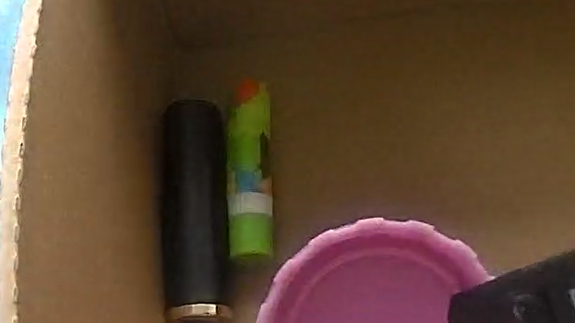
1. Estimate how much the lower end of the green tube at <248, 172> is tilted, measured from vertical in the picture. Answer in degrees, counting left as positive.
-1
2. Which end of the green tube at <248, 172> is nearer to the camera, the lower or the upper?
The lower end.
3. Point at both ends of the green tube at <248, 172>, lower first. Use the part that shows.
<251, 262> and <247, 82>
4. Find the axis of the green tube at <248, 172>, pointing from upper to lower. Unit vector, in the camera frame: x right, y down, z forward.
(0.04, 0.90, -0.43)
